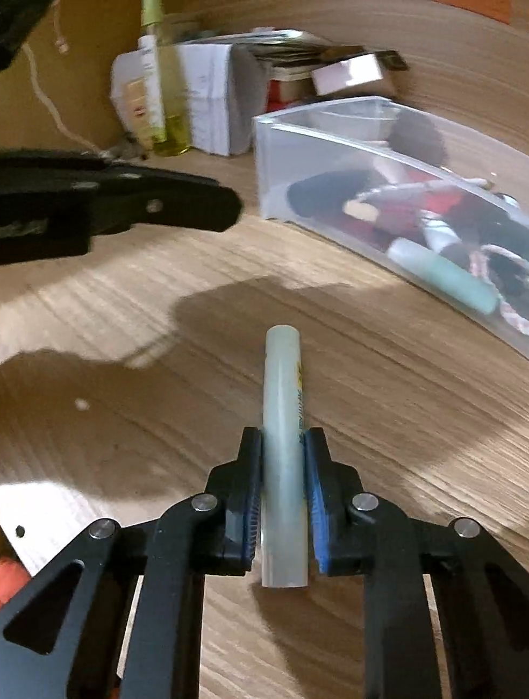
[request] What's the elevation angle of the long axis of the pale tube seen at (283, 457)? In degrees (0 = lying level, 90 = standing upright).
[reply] 1°.
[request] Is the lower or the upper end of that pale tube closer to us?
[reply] Lower.
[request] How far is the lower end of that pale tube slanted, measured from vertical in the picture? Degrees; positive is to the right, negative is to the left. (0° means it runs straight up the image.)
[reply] 1
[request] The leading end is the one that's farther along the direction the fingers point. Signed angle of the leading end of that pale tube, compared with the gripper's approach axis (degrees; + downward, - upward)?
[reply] -40
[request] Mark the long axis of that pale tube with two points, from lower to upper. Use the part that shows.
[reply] (285, 587) and (279, 325)
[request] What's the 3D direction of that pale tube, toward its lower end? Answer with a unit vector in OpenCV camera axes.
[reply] (-0.01, 0.80, -0.59)
